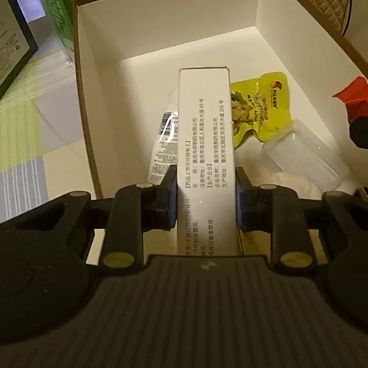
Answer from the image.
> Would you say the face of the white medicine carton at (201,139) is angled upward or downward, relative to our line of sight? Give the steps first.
Normal (right, down, forward): x=-0.09, y=-0.18, z=-0.98
Result: upward
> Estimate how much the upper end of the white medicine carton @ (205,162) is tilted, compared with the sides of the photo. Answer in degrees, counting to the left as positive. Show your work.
Ends: upper (203,67); lower (207,256)
Result: 1
